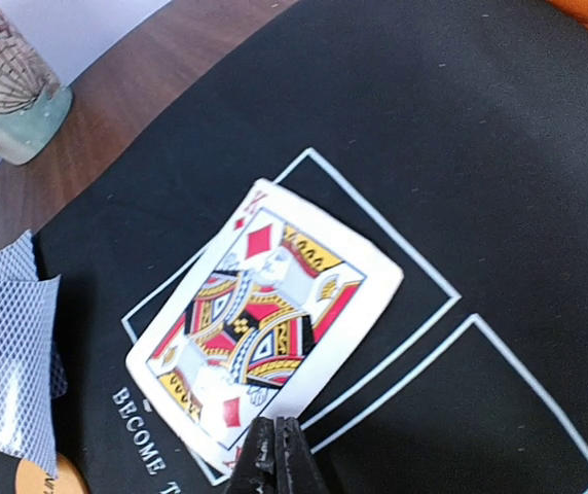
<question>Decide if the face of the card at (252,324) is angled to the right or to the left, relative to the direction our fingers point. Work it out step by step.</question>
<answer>Normal (right, down, forward): (-0.27, -0.30, -0.92)
Fingers: (-0.06, -0.40, 0.91)
Result: Left.</answer>
